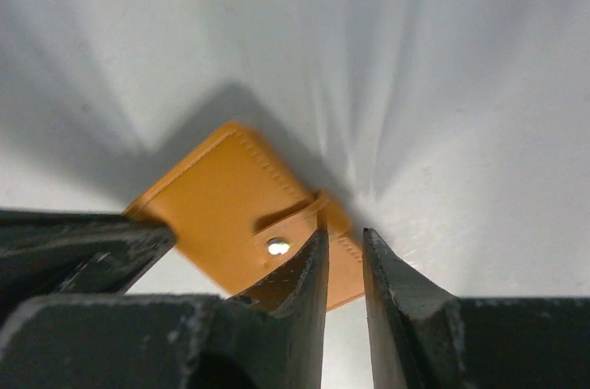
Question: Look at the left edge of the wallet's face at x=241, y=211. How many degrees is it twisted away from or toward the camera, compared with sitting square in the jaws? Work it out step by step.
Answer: Normal (right, down, forward): (-0.17, 0.56, -0.81)
Line between the fingertips: (0.99, 0.00, -0.15)
Result: 3 degrees away

